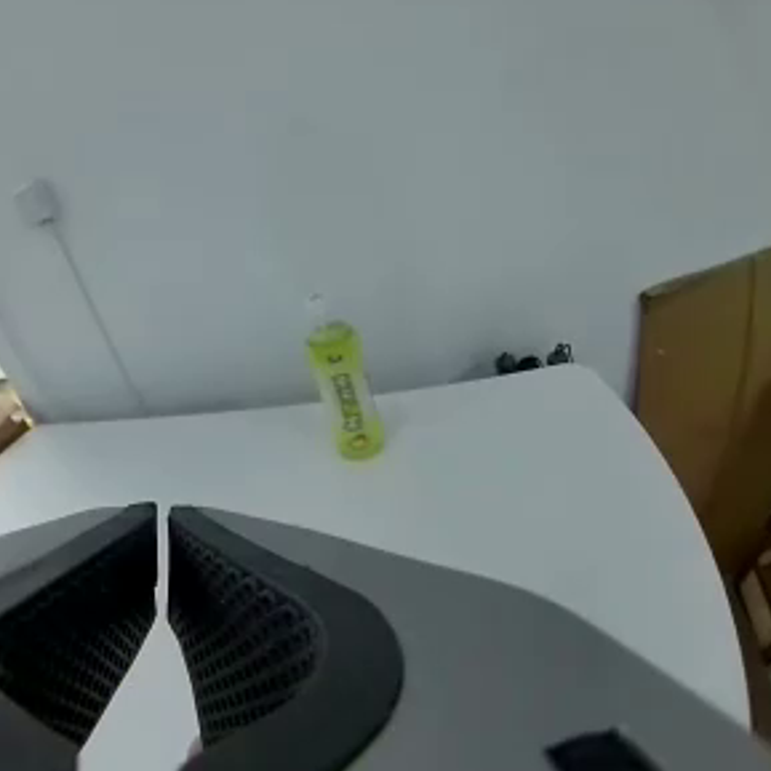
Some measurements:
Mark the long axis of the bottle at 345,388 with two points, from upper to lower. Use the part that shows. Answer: 323,320 and 364,460
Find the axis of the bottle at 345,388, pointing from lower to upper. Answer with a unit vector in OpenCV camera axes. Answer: (-0.20, -0.83, -0.53)
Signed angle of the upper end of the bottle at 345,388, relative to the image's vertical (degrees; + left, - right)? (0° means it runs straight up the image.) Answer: 16
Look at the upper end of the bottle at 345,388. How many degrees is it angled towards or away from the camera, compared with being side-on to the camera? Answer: towards by 32°
